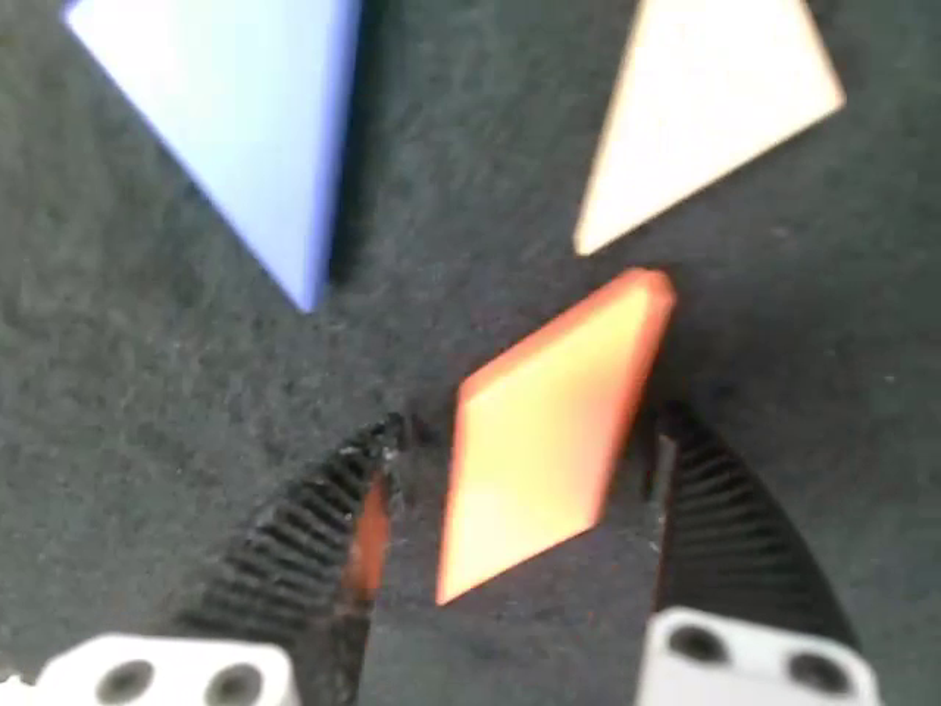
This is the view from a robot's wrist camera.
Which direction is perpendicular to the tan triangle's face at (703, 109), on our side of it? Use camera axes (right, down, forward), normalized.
[-0.11, 0.56, -0.82]
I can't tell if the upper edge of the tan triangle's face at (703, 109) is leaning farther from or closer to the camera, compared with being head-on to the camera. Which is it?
Closer
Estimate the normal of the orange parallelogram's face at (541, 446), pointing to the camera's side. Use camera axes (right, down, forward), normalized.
[-0.10, 0.53, -0.84]
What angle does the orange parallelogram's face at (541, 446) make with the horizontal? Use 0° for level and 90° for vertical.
1 degree
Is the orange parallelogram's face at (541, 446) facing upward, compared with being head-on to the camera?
No
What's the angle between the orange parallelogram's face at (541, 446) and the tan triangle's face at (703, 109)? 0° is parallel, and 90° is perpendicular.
2 degrees
